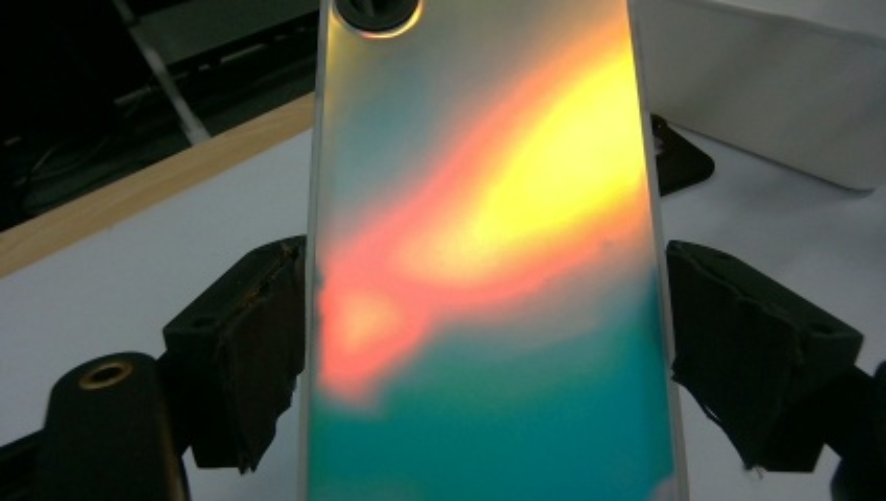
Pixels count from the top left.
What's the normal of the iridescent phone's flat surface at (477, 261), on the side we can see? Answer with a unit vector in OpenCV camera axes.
x=0.01, y=-0.10, z=-1.00
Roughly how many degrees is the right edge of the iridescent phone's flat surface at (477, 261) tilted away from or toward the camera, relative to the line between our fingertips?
0 degrees
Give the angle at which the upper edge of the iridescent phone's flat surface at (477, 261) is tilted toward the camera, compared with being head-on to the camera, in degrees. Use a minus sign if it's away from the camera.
-4
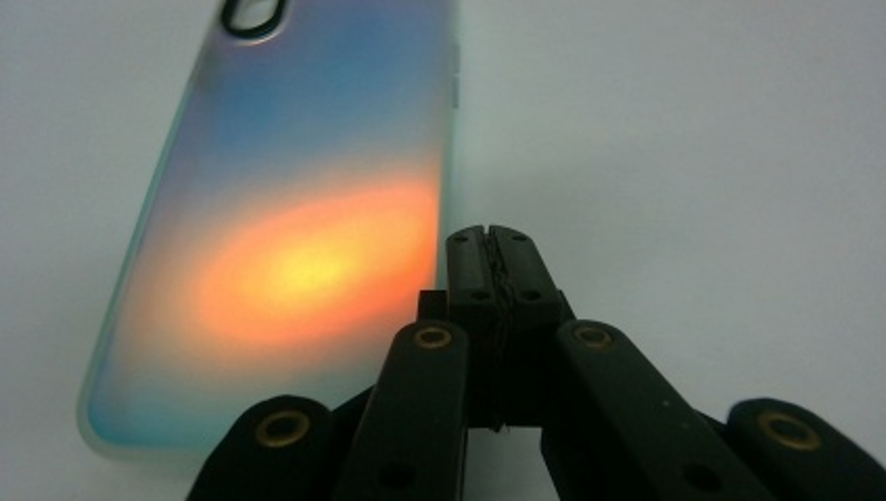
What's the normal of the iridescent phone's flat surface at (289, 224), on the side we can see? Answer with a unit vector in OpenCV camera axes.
x=0.01, y=-0.36, z=-0.93
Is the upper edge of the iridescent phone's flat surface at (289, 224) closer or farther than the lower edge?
farther
